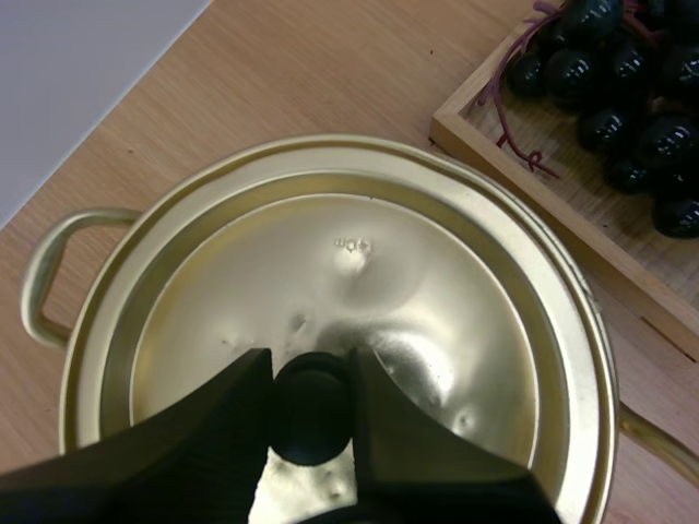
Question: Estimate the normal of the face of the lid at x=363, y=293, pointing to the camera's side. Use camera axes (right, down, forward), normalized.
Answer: [-0.13, -0.09, -0.99]

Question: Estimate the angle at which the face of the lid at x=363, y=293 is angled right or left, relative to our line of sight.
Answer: 6° left

